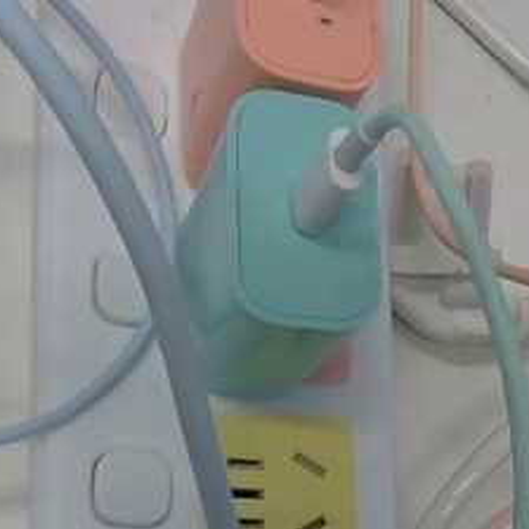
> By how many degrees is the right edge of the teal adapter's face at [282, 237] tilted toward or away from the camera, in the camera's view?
19° away from the camera
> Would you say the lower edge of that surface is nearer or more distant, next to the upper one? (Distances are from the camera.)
Nearer
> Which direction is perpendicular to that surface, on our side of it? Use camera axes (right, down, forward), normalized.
x=0.28, y=-0.35, z=-0.89
